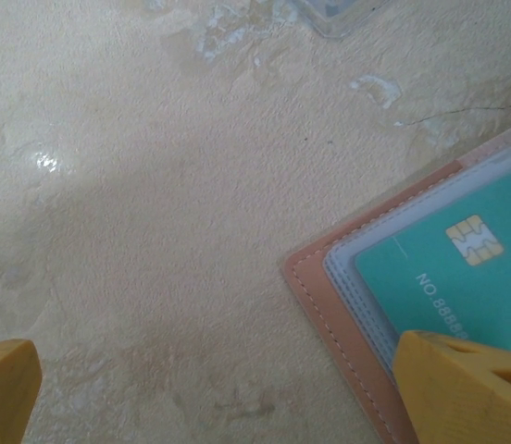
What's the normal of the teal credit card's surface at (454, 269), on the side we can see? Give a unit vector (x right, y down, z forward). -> x=-0.24, y=-0.15, z=-0.96
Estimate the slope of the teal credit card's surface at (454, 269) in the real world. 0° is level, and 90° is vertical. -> 7 degrees
